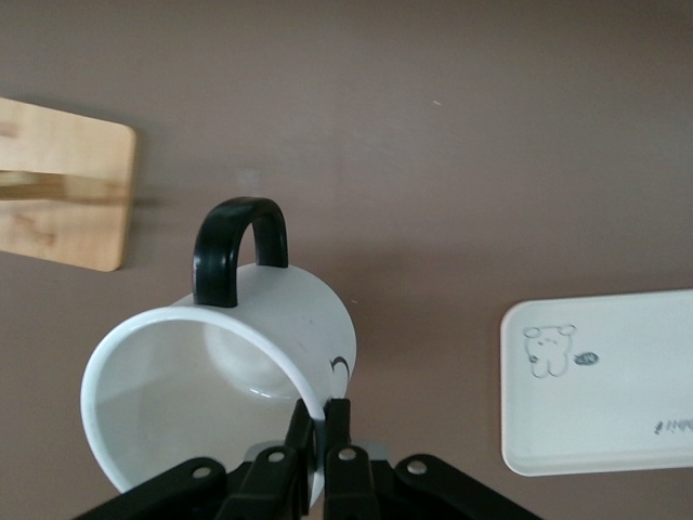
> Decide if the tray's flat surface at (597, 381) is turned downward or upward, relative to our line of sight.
down
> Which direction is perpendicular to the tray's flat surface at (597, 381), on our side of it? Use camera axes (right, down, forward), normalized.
[0.01, 0.15, -0.99]
